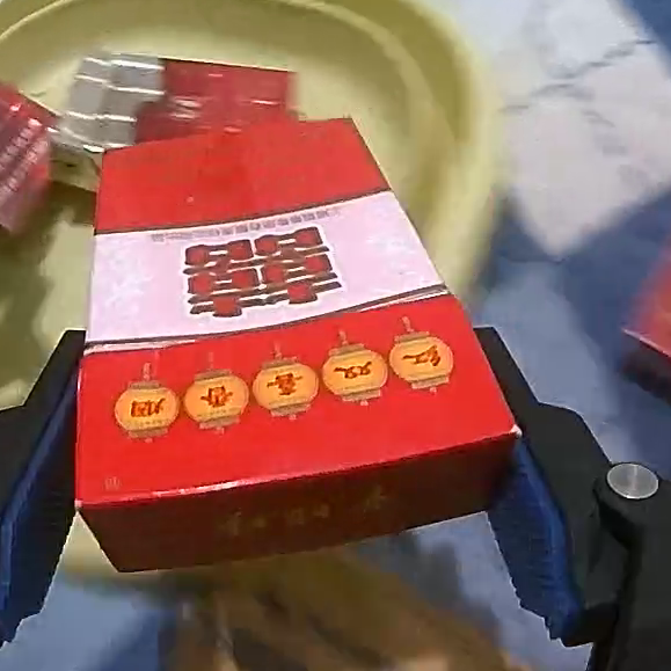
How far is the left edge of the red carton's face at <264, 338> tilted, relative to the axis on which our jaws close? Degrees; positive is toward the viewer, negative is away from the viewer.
-4
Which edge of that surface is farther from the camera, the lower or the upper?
the upper edge
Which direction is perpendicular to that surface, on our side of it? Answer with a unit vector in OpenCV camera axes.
(-0.01, -0.65, -0.76)
